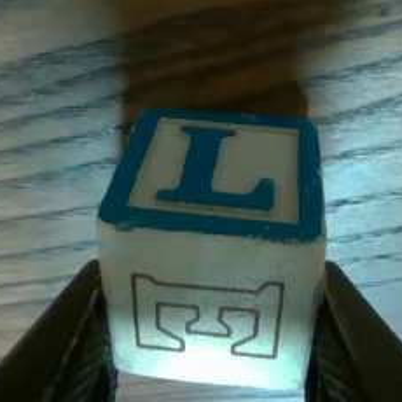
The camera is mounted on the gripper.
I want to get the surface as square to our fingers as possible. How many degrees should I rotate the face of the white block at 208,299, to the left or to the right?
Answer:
Turn it 8° to the right
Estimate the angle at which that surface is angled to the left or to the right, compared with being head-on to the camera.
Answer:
11° to the left
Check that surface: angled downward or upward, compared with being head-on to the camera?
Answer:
Downward
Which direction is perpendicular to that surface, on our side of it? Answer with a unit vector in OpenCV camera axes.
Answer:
(-0.15, 0.58, -0.80)
